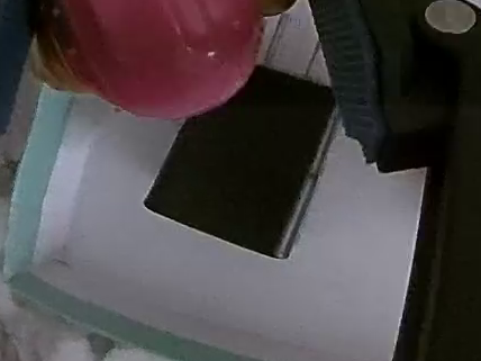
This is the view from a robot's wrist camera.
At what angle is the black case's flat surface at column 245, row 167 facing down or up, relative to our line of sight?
Down by 6 deg
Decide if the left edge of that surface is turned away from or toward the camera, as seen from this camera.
Away from the camera
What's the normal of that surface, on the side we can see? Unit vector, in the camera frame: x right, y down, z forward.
x=-0.21, y=0.11, z=-0.97
